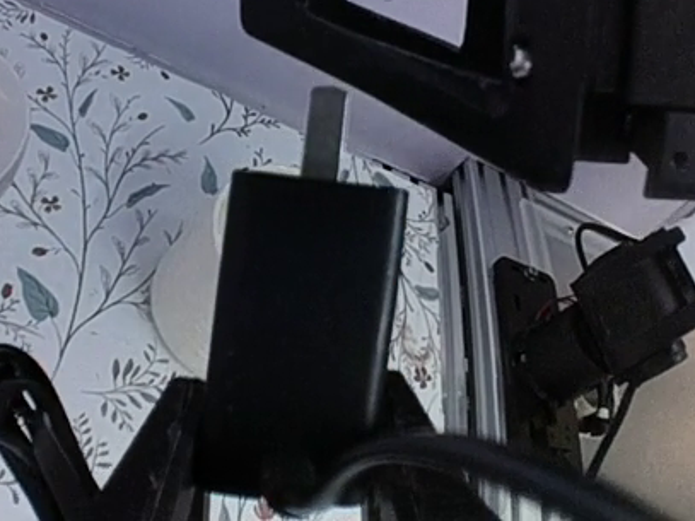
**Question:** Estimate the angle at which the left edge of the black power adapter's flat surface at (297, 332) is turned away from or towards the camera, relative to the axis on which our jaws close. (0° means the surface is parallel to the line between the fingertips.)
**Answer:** 0 degrees

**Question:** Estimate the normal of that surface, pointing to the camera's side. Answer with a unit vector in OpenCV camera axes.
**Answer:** [0.09, -0.05, -0.99]

